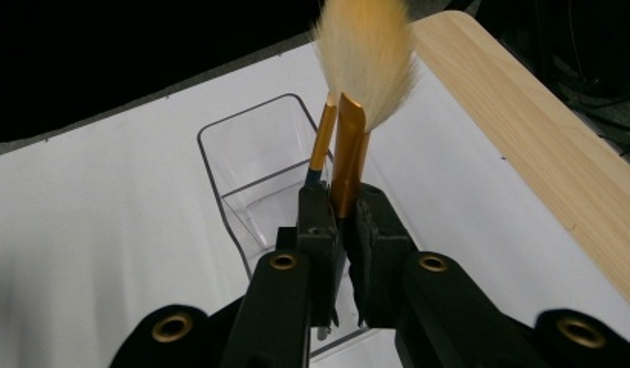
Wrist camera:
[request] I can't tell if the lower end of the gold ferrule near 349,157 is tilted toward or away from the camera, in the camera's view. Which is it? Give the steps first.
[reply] Ends: lower 342,217; upper 356,95
Axis, upper to lower (right, down, forward): [-0.05, 0.86, 0.50]
Result: Away
